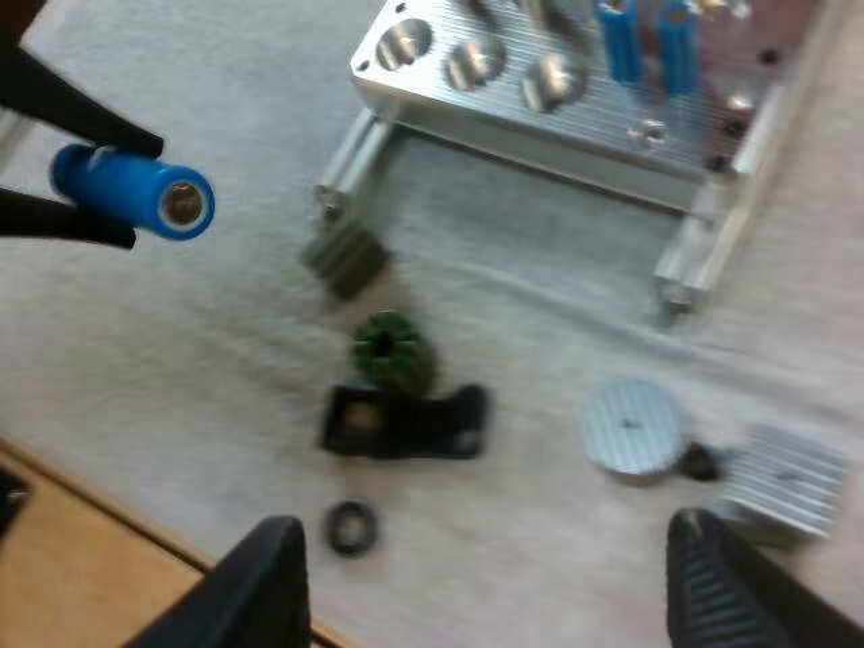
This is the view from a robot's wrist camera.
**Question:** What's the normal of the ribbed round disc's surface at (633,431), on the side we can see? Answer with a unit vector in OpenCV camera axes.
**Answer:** (-0.32, -0.43, -0.84)

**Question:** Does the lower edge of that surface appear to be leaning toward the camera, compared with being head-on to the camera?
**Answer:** yes

